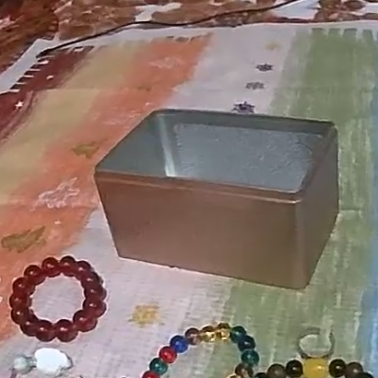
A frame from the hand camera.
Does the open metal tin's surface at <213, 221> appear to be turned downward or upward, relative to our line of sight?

down

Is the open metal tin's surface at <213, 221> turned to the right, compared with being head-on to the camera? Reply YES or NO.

NO

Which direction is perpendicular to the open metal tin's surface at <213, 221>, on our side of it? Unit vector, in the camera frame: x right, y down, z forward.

(-0.43, 0.52, -0.74)

